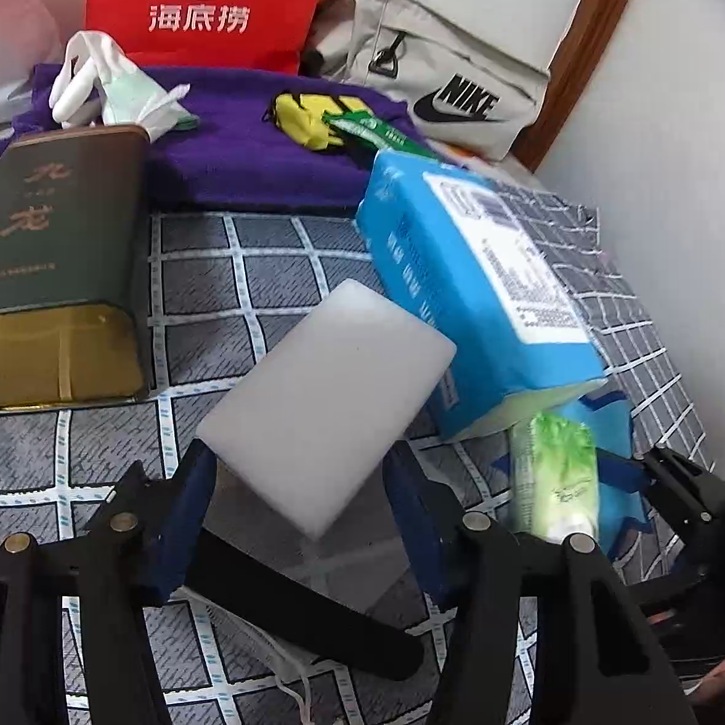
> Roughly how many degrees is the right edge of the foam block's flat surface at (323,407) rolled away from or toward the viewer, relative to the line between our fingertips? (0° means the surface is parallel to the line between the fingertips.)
1 degree away from the viewer.
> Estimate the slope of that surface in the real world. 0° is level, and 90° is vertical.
12 degrees.
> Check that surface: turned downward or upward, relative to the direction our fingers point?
Upward.
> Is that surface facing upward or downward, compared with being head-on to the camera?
Upward.
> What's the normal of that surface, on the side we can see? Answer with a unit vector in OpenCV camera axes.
x=0.18, y=-0.46, z=-0.87
